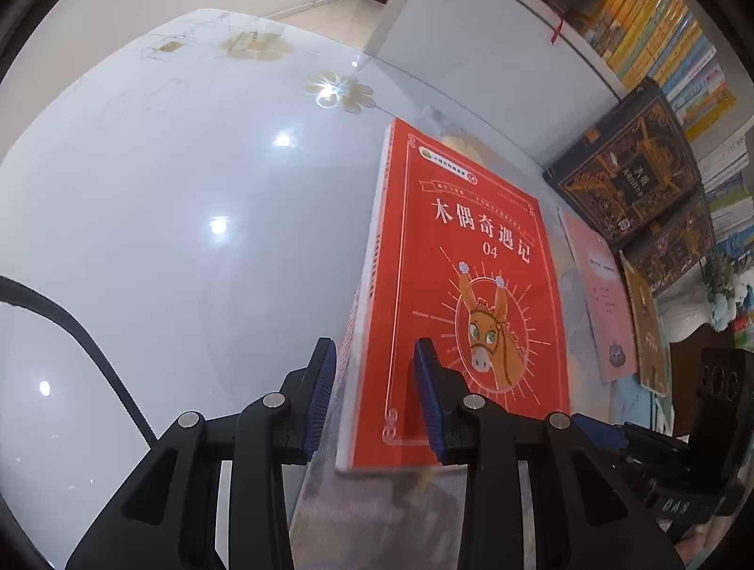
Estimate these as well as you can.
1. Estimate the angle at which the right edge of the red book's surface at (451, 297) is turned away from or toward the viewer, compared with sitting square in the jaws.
23 degrees away
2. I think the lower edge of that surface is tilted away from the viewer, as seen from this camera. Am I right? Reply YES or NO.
NO
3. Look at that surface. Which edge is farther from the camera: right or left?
Right
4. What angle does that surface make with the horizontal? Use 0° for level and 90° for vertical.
2 degrees
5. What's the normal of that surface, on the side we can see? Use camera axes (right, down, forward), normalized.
(0.41, -0.35, -0.84)
